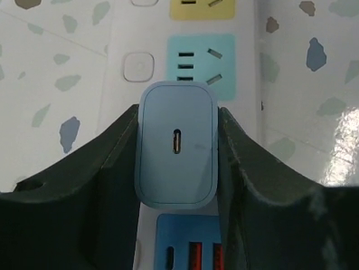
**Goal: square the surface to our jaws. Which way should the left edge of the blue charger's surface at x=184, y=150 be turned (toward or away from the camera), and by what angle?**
Turn it toward the camera by 4°

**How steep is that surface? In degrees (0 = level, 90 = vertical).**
3°

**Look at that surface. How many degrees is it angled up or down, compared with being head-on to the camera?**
Up by 6°

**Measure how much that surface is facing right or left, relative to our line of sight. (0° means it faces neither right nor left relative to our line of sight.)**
Left by 5°

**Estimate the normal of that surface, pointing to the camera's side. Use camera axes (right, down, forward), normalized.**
x=-0.10, y=-0.15, z=-0.98

